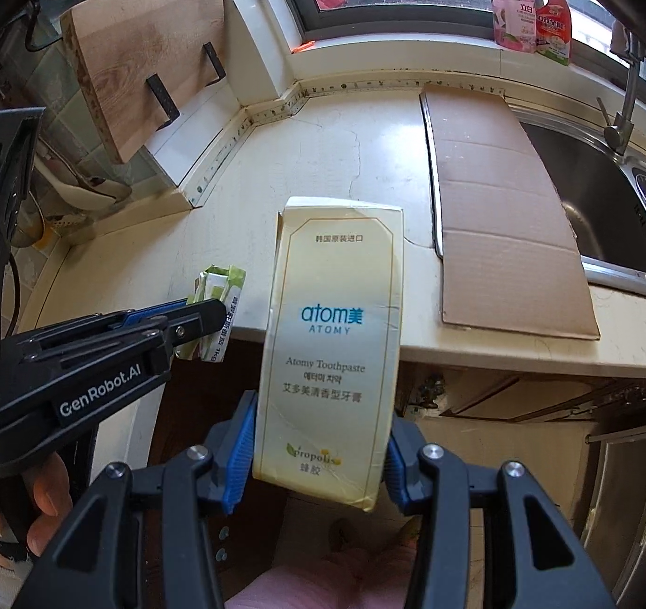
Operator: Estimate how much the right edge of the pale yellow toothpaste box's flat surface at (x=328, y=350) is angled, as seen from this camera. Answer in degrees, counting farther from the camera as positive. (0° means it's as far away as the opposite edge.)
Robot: -17
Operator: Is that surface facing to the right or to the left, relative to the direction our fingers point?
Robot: To the left.
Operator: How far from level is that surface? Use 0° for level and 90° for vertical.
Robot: 11°.
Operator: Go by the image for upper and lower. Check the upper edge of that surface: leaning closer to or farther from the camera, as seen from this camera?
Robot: Farther from the camera.
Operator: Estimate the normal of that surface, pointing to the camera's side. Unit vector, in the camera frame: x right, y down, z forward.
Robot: [-0.31, -0.29, -0.91]
